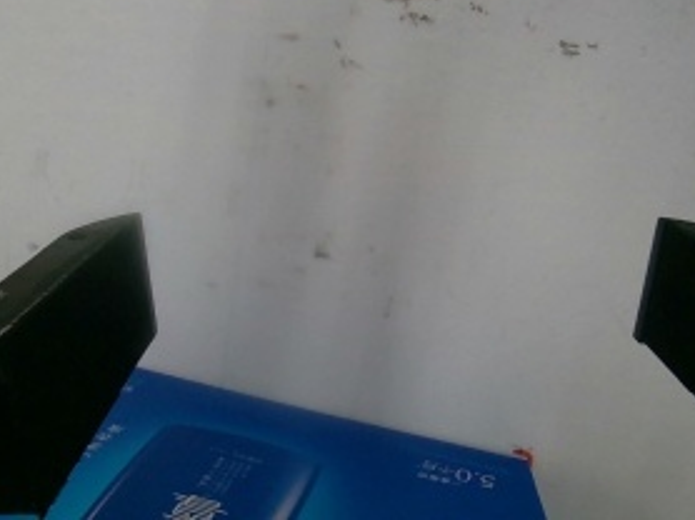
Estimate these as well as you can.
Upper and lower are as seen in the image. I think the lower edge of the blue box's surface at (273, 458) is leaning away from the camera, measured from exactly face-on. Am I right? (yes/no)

no

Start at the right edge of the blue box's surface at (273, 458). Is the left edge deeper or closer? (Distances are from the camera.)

closer

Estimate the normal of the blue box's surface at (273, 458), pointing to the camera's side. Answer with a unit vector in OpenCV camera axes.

(0.17, -0.97, -0.17)

